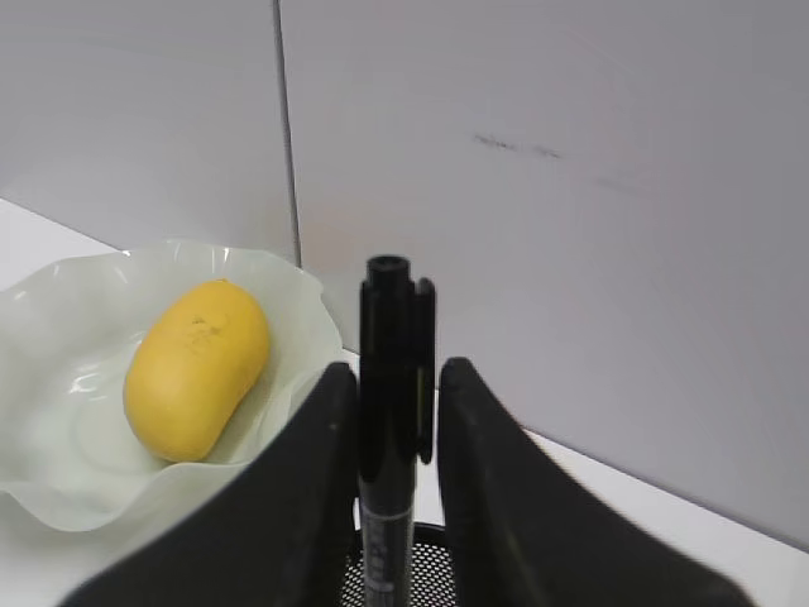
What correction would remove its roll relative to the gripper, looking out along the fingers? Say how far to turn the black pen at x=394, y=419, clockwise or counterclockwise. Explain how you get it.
Ends: upper x=403, y=256; lower x=384, y=606
Axis, lower to upper (right, down, forward): (0.05, -0.94, -0.35)
Fingers: (-0.02, -0.45, 0.89)
Result: Turn it counterclockwise by 3°.
